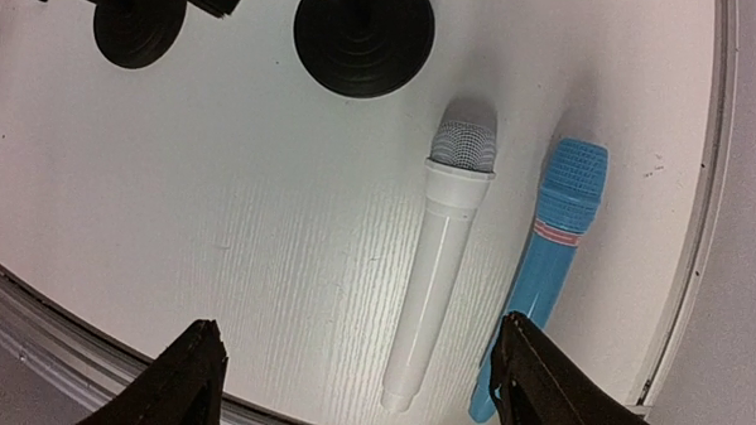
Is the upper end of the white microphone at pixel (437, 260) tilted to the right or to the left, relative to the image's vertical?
To the right.
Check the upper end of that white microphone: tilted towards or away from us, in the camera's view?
Towards us.
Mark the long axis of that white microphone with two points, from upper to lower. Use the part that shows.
(471, 105) and (394, 412)
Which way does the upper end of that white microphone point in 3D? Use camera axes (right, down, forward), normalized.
x=0.19, y=-0.94, z=-0.28
